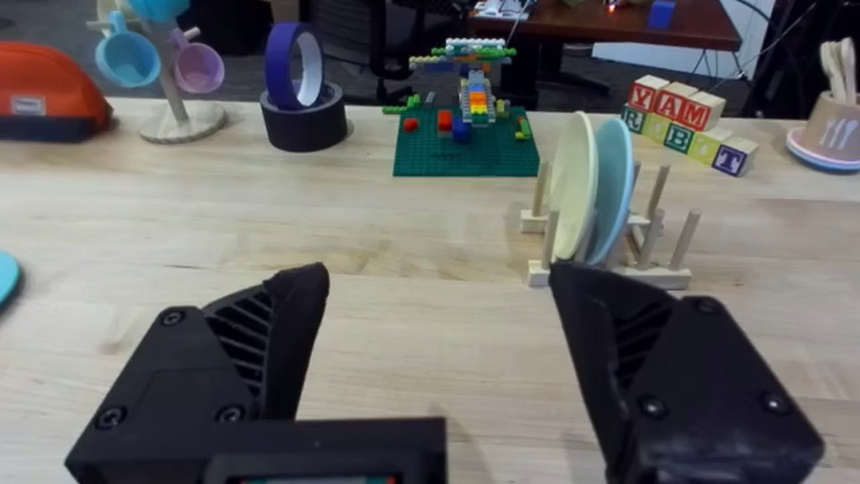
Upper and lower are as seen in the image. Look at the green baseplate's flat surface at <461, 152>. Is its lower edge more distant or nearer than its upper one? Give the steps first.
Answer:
Normal (right, down, forward): (-0.01, -0.74, -0.67)
Result: Nearer.
